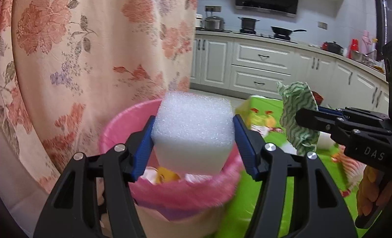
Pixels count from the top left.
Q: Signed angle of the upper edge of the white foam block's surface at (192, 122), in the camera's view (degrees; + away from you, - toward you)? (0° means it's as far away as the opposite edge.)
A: 38
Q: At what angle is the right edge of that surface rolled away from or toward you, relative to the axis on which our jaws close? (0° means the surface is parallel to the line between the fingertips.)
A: Away from me by 3°.
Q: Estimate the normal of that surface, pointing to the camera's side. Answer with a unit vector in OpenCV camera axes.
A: (0.07, -0.63, -0.77)
